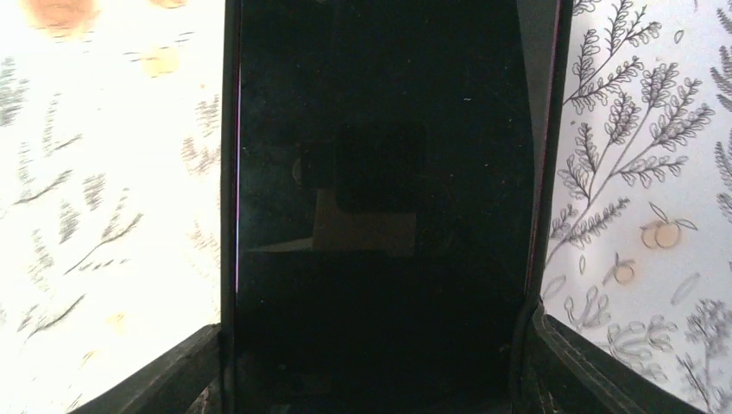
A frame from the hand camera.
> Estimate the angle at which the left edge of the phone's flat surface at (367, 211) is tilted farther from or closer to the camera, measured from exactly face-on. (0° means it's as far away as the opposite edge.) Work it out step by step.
Normal (right, down, forward): x=0.04, y=0.11, z=-0.99
Result: 2° closer
